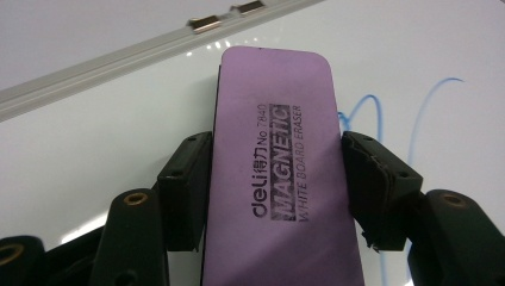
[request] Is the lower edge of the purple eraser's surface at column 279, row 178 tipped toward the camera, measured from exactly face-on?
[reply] Yes.
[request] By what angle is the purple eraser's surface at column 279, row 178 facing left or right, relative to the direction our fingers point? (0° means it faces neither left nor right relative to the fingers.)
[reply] Right by 6°.
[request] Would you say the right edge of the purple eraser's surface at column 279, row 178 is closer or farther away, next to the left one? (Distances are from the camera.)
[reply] Farther away.
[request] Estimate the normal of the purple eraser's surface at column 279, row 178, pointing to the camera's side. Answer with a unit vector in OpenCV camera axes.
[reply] (0.08, -0.42, -0.90)
